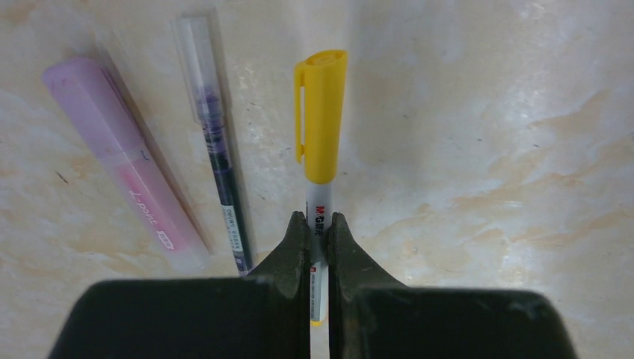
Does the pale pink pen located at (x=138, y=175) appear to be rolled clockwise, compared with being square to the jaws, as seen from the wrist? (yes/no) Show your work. Ends: upper (x=65, y=60); lower (x=199, y=271)
Axis, lower to upper (right, down, forward): (-0.28, -0.84, -0.47)
Fingers: (0.01, -0.76, 0.65)
Result: No.
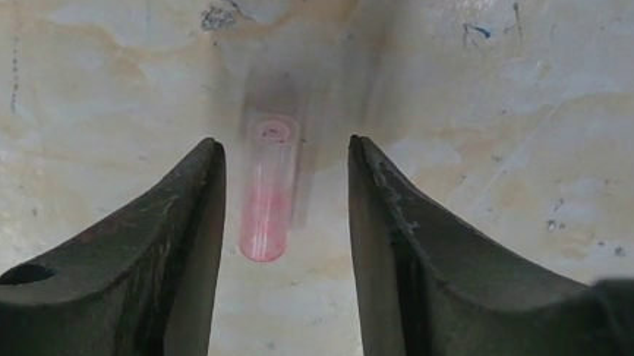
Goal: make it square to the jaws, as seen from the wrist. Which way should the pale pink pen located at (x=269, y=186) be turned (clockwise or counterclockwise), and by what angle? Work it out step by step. Ends: upper (x=275, y=114); lower (x=264, y=262)
Axis, lower to upper (right, down, forward): (0.09, -0.89, -0.44)
Fingers: (-0.01, -0.87, 0.50)
Result: Turn it 5 deg counterclockwise.
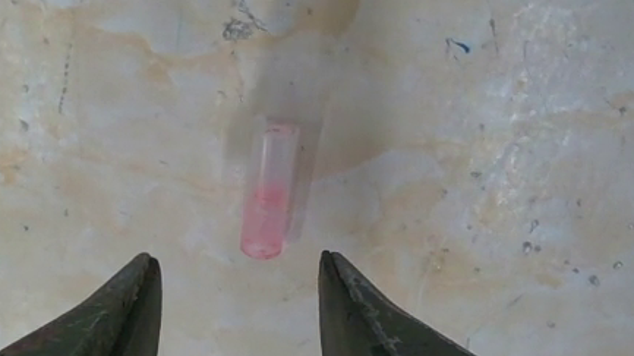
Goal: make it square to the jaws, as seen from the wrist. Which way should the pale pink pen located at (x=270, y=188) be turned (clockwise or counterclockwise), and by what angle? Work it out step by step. Ends: upper (x=278, y=118); lower (x=261, y=258)
Axis, lower to upper (right, down, forward): (0.14, -0.92, -0.37)
Fingers: (-0.06, -0.76, 0.64)
Result: Turn it 6 deg counterclockwise.
